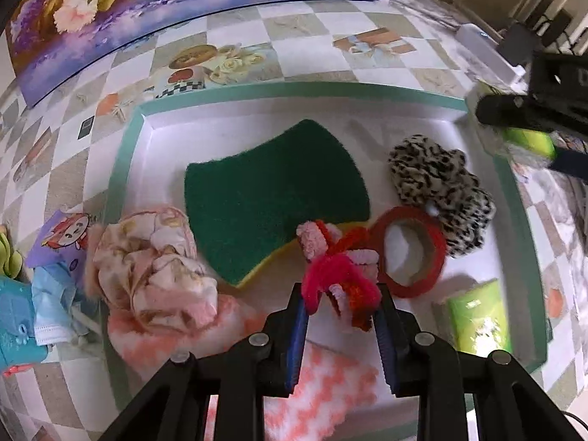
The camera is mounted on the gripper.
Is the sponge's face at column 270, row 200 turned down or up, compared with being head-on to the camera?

up

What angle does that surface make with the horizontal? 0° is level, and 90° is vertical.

2°

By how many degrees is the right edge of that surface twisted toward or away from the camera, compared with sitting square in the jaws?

away from the camera by 10°

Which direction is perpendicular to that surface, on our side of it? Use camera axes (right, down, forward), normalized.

(0.02, -0.29, -0.96)

